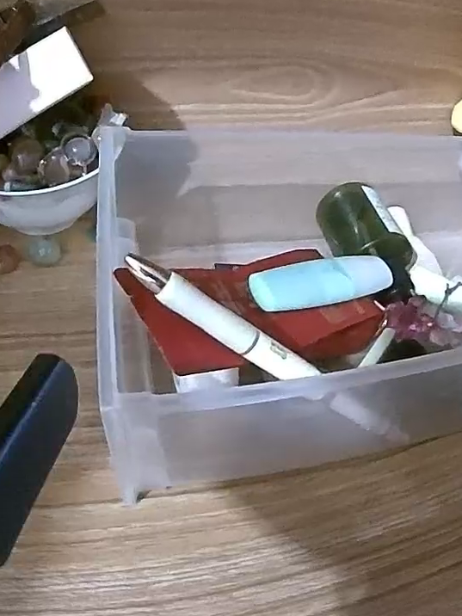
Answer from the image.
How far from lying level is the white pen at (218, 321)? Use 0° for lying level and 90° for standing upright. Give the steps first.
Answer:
Ends: left (126, 256); right (312, 384)
Axis, right to left (right, down, forward): (-0.78, -0.55, -0.31)
Up: (0.08, -0.67, -0.73)
Result: 32°
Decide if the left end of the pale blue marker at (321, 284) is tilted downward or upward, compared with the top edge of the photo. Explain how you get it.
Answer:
Ends: left (249, 296); right (392, 272)
Result: down
